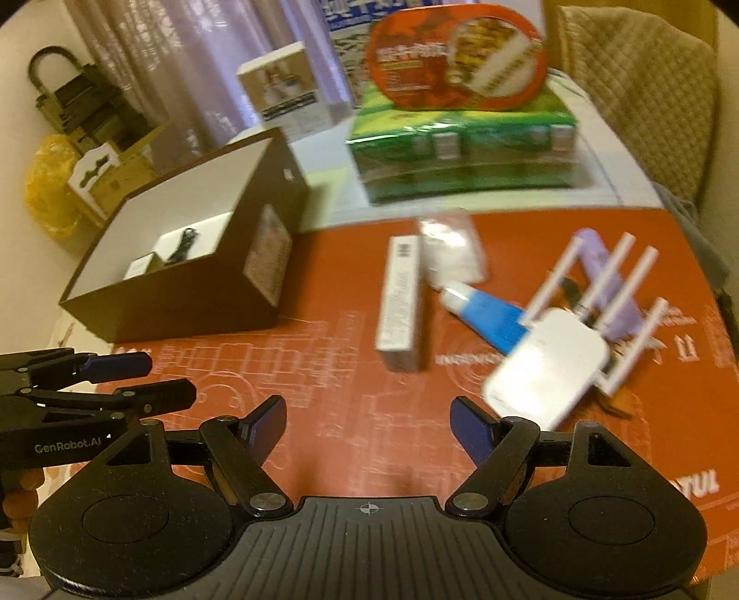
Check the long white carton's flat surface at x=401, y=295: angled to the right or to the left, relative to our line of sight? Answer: left
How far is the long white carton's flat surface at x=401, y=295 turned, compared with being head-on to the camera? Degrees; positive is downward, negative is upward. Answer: -39
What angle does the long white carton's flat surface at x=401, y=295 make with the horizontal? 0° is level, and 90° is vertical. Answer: 3°
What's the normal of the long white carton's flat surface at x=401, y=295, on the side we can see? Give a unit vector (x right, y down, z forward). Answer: (-0.31, -0.60, -0.74)
